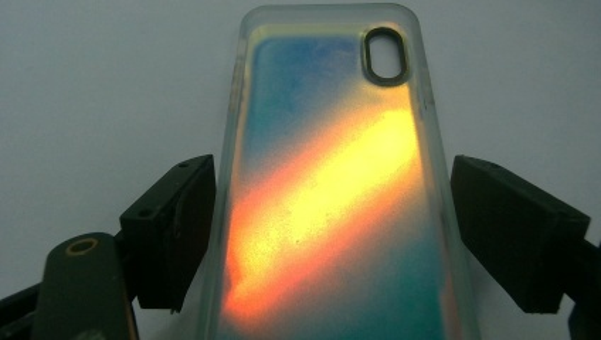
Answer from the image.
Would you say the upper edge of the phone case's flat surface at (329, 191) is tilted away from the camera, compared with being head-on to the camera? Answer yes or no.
Yes
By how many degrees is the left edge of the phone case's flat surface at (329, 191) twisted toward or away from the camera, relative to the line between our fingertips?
Away by 2 degrees
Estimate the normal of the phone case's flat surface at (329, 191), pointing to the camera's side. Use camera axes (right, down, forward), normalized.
[-0.03, -0.44, -0.90]
